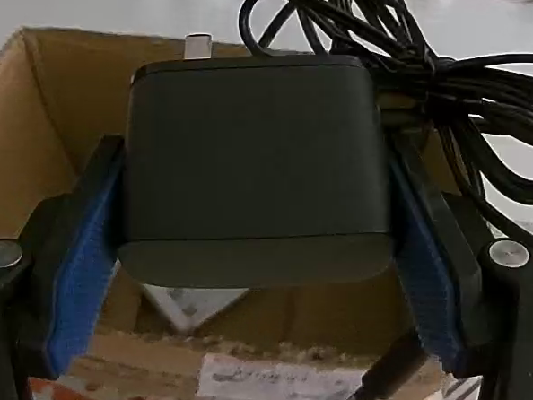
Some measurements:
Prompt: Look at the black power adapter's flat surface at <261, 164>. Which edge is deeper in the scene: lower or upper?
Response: the upper edge

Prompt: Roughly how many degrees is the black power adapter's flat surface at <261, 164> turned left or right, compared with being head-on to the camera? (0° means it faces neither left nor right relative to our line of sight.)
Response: left by 4 degrees

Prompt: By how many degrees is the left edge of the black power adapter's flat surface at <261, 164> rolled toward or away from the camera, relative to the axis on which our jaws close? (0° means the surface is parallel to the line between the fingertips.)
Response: away from the camera by 5 degrees

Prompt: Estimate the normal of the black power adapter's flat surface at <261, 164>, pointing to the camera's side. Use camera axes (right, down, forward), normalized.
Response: (-0.06, -0.42, -0.91)

